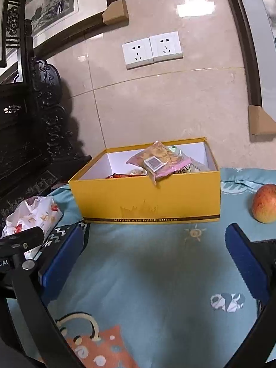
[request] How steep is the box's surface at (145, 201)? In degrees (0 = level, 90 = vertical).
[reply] 89°
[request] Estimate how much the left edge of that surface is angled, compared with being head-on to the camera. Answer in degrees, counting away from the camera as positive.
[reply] 14
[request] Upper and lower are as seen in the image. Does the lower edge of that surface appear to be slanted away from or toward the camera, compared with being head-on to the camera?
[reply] away
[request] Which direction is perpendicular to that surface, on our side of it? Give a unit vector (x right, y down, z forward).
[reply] [-0.23, 0.50, -0.83]
